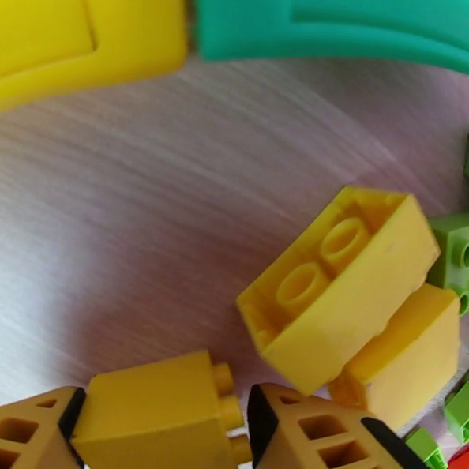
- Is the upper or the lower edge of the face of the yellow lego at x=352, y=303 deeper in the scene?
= lower
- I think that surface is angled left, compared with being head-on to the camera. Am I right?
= nope
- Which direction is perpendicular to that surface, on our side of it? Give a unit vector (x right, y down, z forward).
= [0.16, 0.18, -0.97]
